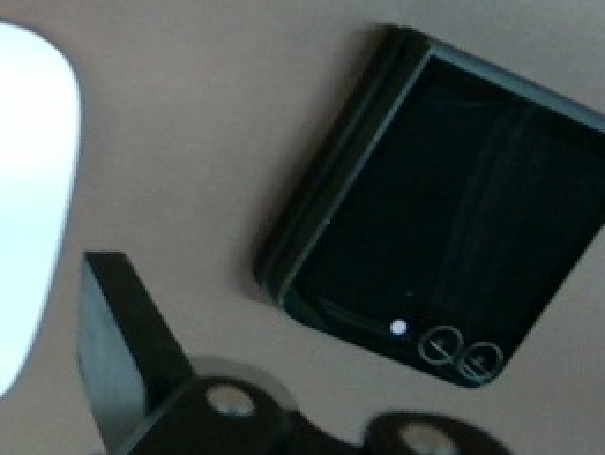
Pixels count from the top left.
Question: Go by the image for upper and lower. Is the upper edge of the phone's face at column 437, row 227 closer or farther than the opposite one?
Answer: closer

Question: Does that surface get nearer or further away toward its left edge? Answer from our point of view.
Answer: nearer

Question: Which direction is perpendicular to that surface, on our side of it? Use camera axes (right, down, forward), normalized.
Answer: [0.43, 0.44, -0.79]

